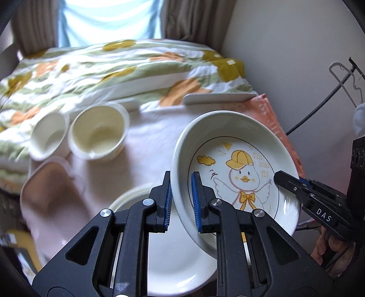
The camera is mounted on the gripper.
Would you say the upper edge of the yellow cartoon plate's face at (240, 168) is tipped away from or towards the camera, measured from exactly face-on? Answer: Away
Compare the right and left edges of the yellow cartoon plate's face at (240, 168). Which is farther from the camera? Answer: Right
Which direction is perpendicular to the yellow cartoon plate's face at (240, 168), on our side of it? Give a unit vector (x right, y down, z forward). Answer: (0.22, -0.39, -0.89)
